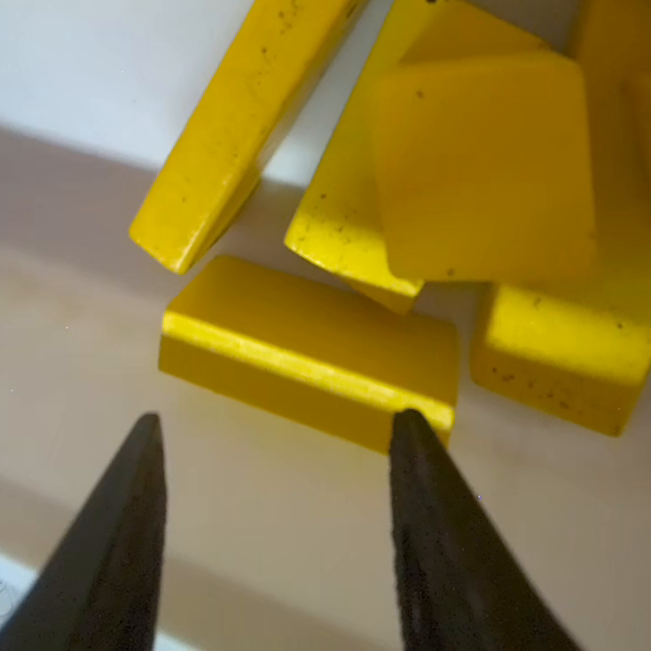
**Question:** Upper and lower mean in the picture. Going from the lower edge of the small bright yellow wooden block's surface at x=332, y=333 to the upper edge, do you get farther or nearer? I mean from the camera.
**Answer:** Farther

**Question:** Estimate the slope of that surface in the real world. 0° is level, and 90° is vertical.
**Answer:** 84°

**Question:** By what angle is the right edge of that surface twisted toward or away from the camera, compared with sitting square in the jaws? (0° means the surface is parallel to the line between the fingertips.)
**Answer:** Away by 6°

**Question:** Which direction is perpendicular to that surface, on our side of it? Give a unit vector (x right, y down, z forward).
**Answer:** (0.15, -0.81, -0.57)

